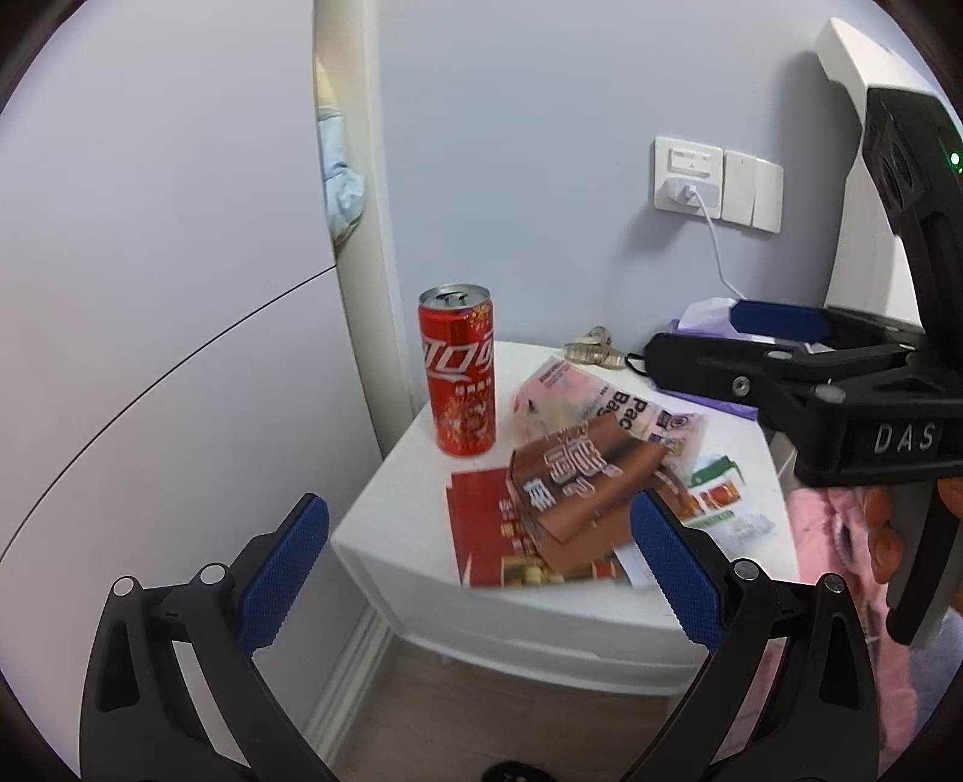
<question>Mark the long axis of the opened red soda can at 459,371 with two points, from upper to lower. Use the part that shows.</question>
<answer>450,284 and 468,458</answer>
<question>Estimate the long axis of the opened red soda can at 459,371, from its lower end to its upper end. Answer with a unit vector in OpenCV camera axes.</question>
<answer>[-0.05, -0.82, -0.56]</answer>
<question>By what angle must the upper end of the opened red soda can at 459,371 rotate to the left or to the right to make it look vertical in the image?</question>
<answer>Turn it 6 deg right.</answer>
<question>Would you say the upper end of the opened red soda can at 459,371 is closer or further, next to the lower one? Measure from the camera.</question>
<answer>Closer.</answer>
